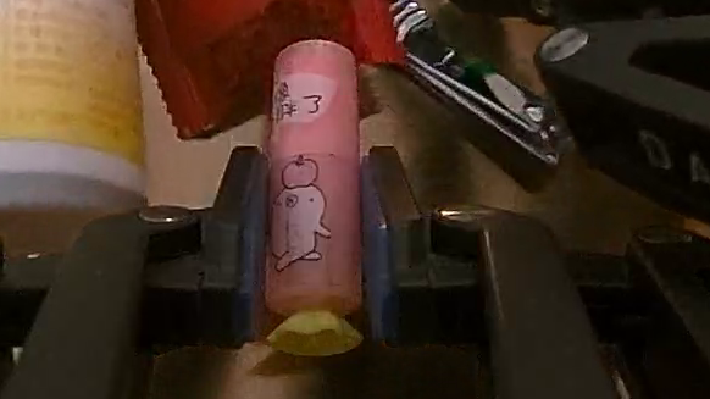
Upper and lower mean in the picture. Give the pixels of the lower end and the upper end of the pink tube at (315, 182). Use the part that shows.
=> (312, 325) and (317, 39)
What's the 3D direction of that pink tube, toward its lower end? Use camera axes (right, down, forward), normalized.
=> [0.02, 0.82, -0.57]
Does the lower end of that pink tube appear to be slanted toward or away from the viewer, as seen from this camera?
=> Toward the viewer.
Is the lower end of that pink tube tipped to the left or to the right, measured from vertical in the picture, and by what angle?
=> 1° to the left.
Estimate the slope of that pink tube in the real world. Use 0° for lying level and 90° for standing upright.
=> 17°.
